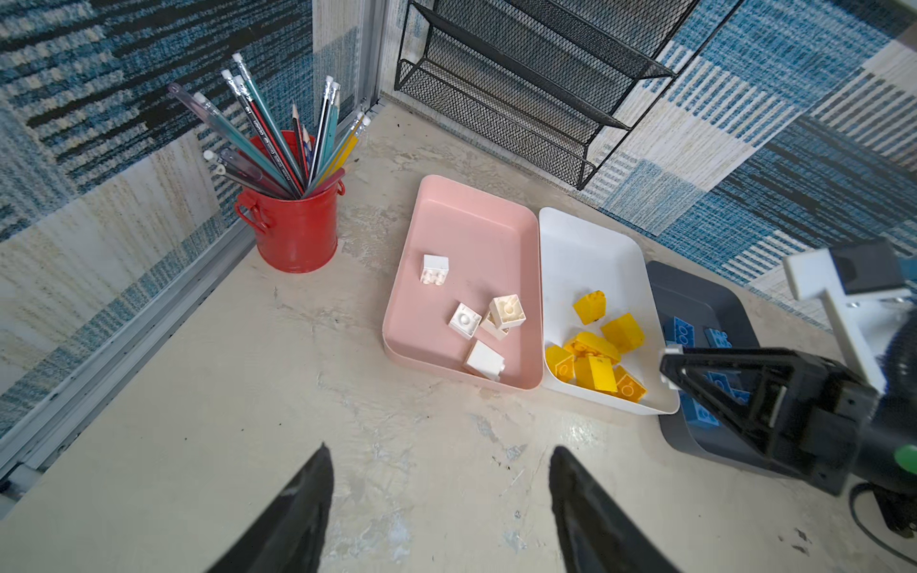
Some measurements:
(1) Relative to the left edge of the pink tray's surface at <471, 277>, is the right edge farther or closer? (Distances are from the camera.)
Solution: farther
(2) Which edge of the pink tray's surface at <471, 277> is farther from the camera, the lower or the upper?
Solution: upper
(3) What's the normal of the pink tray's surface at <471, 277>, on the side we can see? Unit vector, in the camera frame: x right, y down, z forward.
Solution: (0.32, -0.51, -0.80)
